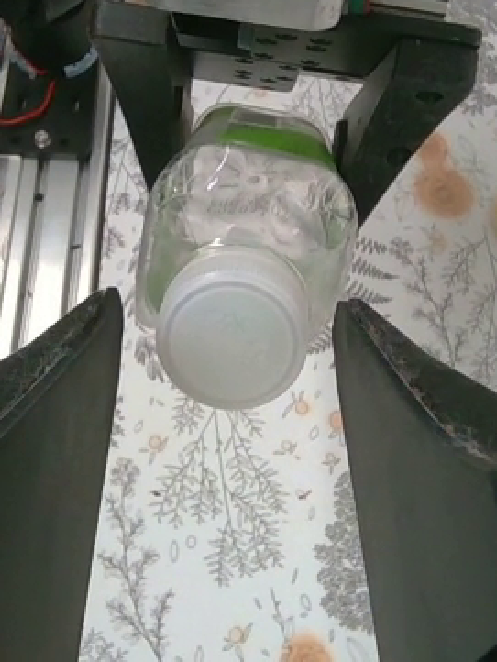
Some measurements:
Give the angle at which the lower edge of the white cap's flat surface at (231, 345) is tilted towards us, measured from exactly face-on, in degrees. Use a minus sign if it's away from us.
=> -27
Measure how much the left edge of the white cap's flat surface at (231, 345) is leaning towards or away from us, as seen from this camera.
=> 1 degree away
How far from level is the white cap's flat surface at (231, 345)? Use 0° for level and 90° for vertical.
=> 44 degrees
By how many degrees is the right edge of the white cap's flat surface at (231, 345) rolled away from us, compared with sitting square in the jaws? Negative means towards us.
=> -1
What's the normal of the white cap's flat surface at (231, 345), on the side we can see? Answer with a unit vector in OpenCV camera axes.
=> [0.00, 0.43, -0.90]
